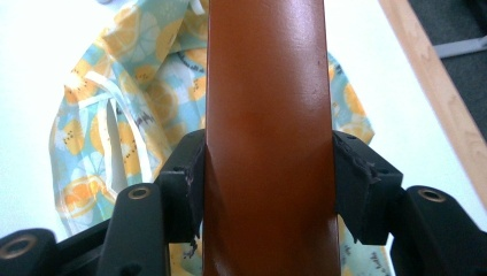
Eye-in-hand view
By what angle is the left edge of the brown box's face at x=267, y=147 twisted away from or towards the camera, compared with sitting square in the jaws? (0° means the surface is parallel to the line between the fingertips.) Towards by 1°.
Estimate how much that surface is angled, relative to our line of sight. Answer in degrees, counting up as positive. 7
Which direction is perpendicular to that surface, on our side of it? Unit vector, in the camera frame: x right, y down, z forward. (0.03, -0.17, -0.99)
